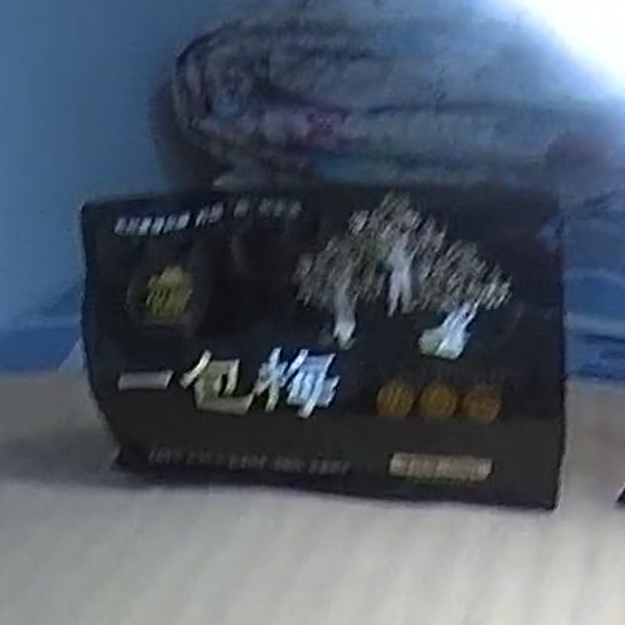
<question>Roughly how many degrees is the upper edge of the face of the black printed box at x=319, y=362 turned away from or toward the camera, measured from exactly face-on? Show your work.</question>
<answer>Normal (right, down, forward): (-0.27, -0.01, -0.96)
Result: 3 deg toward.</answer>
